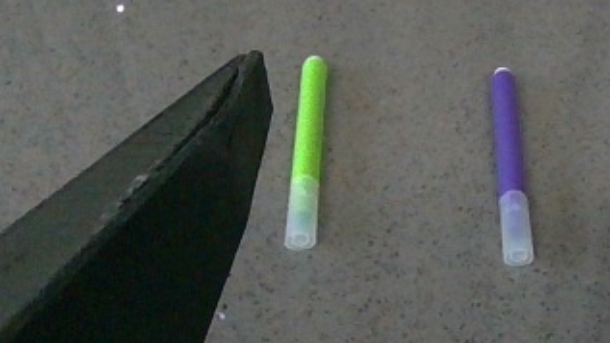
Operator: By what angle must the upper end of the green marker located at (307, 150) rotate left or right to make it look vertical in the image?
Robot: Turn it left by 4 deg
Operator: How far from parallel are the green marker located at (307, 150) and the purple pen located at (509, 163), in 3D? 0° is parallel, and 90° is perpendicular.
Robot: 5 deg
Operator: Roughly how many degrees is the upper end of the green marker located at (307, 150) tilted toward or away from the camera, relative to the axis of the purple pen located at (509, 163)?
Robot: Away by 1 deg
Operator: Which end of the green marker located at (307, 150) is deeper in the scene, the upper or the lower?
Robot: Upper
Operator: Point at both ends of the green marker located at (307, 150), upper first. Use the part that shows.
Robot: (314, 56) and (299, 249)
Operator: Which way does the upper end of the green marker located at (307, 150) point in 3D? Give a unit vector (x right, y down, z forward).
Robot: (0.03, -0.75, 0.66)
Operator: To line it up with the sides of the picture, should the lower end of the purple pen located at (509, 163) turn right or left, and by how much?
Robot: Turn it left by 5 deg
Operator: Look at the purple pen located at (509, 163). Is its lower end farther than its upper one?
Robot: Nope
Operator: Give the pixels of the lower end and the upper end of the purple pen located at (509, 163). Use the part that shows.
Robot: (518, 265) and (501, 68)
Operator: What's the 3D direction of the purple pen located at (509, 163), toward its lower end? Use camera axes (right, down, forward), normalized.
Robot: (-0.13, 0.76, -0.64)
